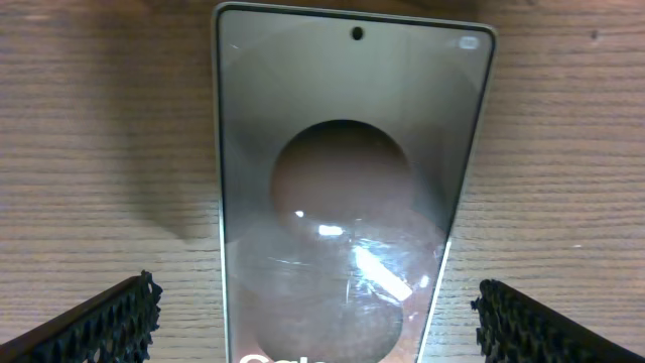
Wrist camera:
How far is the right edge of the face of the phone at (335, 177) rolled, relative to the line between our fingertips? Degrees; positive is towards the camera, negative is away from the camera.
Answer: -1
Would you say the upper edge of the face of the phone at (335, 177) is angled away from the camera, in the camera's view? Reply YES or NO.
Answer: NO
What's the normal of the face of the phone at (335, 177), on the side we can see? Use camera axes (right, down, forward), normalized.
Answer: x=0.01, y=0.35, z=-0.94
